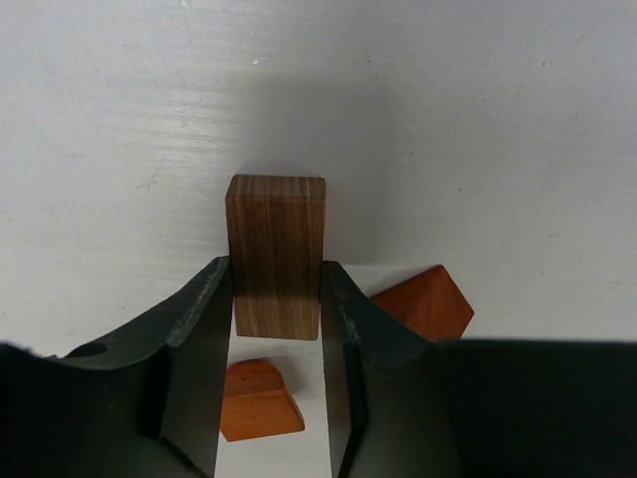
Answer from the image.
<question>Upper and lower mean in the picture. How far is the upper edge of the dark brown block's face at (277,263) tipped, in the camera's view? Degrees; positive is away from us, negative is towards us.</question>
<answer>-37</answer>
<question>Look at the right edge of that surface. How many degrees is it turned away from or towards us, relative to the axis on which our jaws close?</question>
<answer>3° towards</answer>
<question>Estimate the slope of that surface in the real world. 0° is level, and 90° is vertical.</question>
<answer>1°</answer>
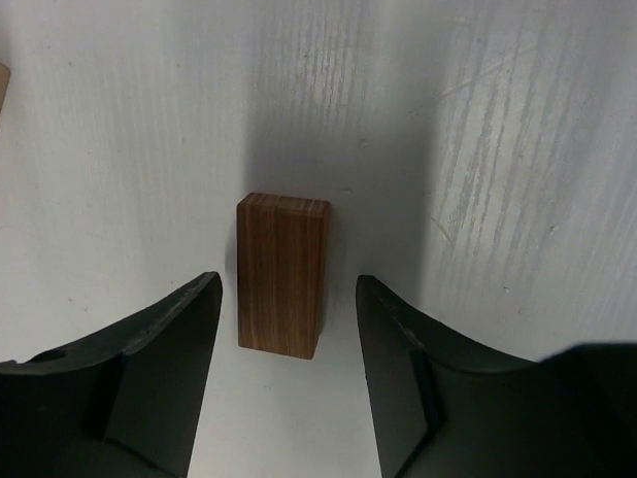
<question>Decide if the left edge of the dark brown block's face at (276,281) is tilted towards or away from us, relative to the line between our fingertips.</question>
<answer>away</answer>
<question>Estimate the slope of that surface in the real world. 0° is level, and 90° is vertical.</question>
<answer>2°</answer>
